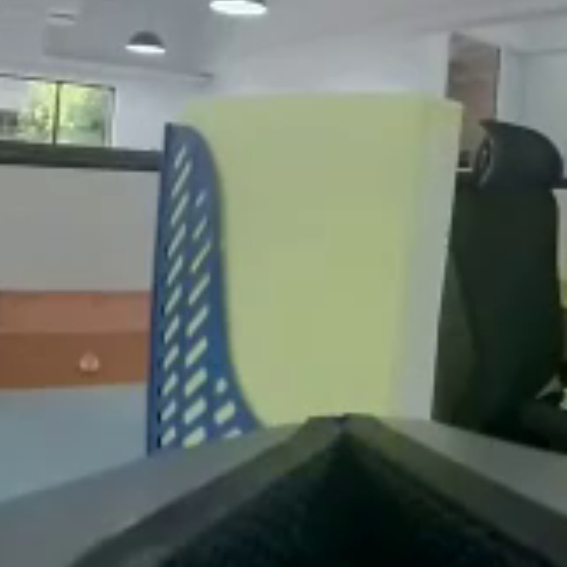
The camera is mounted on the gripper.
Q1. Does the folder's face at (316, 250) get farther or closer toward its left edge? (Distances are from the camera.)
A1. Farther.

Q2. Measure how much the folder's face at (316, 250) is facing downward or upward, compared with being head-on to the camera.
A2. 6° down.

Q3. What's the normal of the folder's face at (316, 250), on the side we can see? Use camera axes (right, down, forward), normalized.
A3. (-0.74, 0.11, -0.66)

